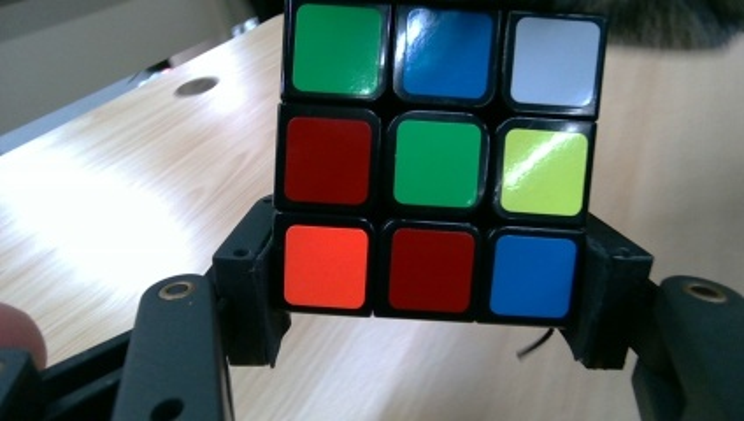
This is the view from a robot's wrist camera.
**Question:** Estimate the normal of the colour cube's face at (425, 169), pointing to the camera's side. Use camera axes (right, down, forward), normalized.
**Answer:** [-0.04, 0.12, -0.99]

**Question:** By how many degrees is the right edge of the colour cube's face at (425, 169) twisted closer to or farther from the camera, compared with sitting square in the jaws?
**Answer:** 2° closer to the camera.

